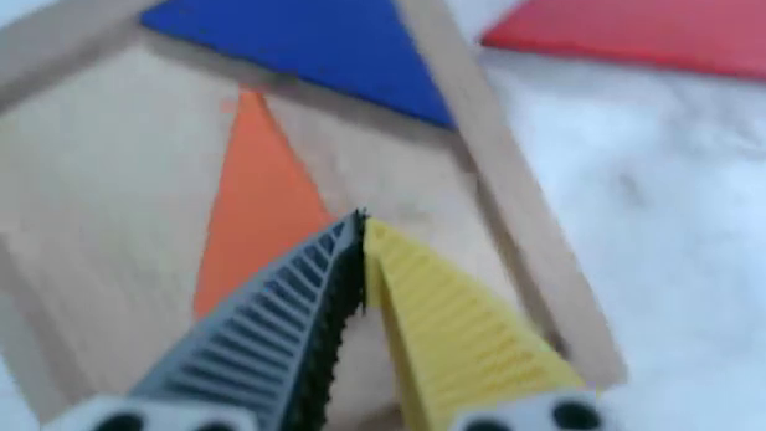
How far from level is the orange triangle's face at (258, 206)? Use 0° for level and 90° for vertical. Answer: 2 degrees
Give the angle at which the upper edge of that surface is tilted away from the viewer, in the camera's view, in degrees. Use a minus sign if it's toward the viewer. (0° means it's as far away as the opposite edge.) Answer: -10
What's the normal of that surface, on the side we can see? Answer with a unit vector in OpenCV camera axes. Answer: [-0.07, 0.19, -0.98]
